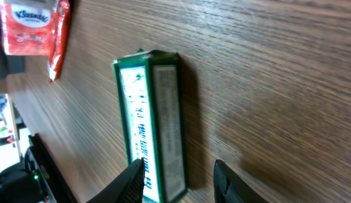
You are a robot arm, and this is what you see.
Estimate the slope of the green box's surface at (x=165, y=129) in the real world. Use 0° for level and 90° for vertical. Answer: 88 deg.
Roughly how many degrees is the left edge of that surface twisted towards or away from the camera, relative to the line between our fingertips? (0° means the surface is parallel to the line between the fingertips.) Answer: Towards by 47 deg.
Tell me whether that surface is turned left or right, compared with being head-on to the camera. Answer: Right.
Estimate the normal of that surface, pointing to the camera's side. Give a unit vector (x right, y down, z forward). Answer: (0.71, 0.06, -0.70)
